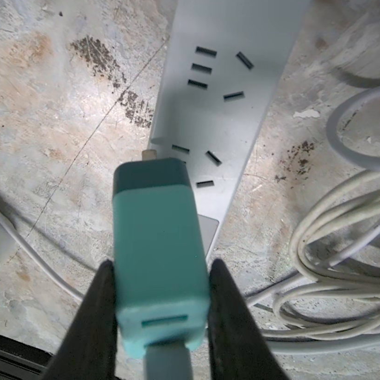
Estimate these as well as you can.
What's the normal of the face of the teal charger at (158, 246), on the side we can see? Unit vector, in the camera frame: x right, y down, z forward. (0.07, -0.46, -0.88)
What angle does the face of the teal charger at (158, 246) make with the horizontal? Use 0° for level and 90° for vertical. 70 deg.
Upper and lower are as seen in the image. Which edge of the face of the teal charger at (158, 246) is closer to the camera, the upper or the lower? Lower.
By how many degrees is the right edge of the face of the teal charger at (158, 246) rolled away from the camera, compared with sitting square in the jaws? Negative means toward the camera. -1
